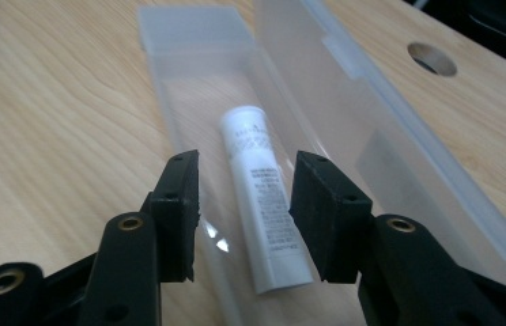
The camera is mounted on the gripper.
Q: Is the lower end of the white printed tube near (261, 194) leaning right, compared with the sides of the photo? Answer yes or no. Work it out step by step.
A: Ends: lower (284, 288); upper (239, 106)
Result: yes
